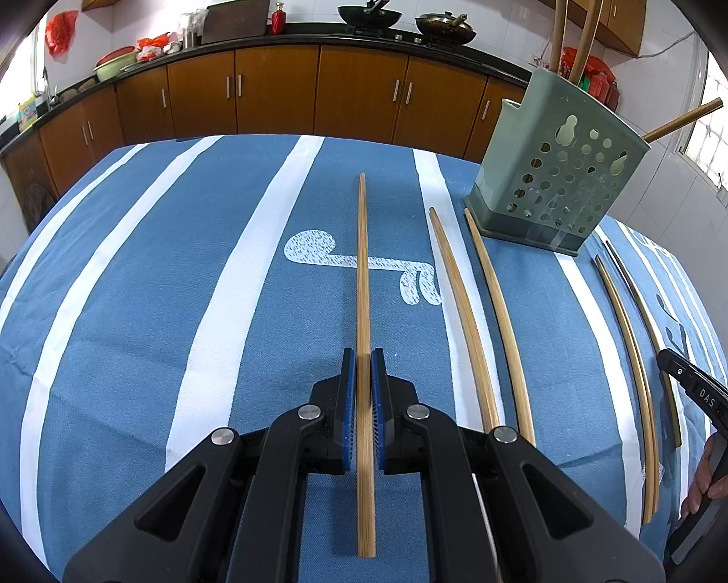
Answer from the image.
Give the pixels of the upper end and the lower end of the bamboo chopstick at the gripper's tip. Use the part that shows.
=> (361, 173) and (366, 558)
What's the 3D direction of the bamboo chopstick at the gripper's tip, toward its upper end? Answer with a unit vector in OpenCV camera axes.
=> [-0.01, -0.78, 0.63]
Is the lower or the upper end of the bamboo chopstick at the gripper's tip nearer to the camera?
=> Lower.
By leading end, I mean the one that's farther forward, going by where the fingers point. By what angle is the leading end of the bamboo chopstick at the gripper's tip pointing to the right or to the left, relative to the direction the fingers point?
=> 1° left.
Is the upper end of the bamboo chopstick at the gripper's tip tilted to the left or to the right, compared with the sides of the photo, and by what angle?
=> 1° left.
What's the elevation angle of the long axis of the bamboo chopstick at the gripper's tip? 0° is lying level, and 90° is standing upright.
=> 1°.
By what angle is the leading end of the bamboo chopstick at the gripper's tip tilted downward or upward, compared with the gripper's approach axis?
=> 35° up.
